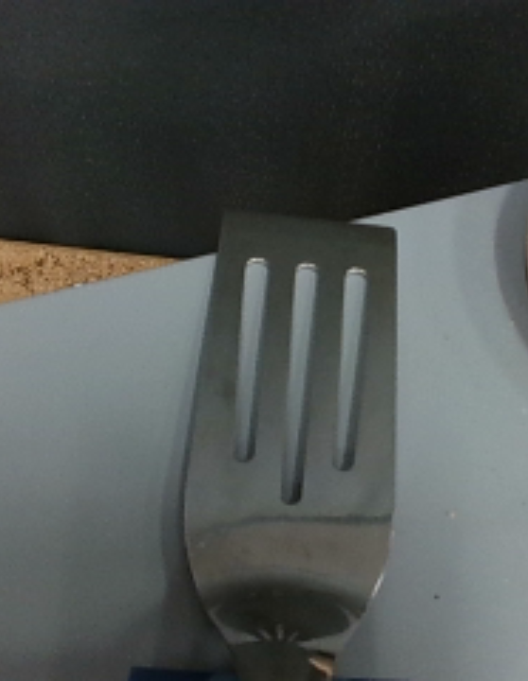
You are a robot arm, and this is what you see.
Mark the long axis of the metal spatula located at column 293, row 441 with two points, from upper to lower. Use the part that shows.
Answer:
column 298, row 218 and column 287, row 680
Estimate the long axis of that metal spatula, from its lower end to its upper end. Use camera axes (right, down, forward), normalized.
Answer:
(0.04, -0.88, 0.48)
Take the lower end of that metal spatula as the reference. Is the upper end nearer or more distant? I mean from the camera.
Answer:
More distant.
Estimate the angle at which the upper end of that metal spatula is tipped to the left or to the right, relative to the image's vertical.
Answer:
Right by 1°.
